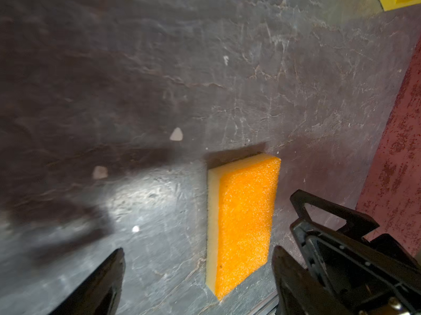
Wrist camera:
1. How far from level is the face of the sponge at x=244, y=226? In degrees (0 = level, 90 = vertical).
1°.
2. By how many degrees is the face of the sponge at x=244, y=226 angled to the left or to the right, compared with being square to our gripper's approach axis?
Right by 34°.
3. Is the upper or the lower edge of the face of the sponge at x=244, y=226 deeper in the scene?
Lower.
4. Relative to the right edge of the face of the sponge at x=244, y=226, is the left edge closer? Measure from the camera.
Yes.
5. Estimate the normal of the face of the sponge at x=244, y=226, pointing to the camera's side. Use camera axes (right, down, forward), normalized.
(0.62, 0.27, -0.74)
